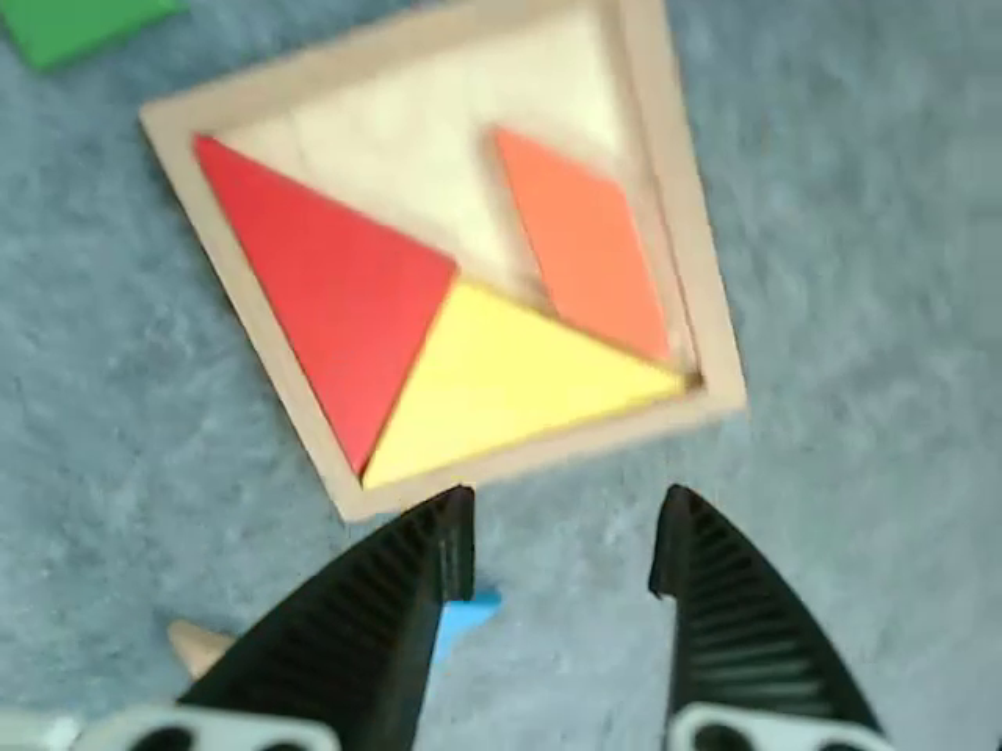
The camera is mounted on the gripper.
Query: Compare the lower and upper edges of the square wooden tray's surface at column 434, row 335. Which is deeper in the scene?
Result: The lower edge
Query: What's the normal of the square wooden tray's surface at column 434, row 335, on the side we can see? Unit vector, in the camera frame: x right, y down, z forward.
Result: (0.00, 0.37, -0.93)
